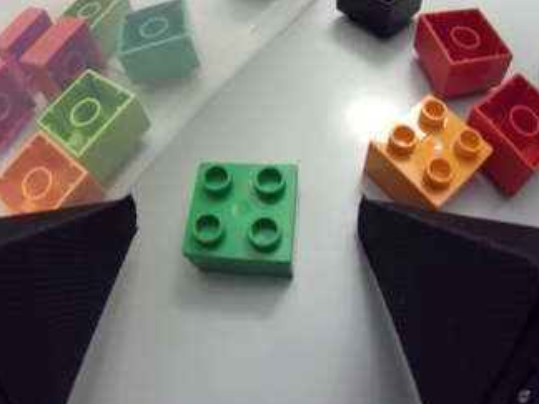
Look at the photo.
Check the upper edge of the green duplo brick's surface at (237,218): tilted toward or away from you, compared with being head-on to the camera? away
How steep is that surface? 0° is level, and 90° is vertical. 3°
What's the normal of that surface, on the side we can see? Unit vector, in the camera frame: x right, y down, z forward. x=-0.06, y=-0.38, z=-0.92
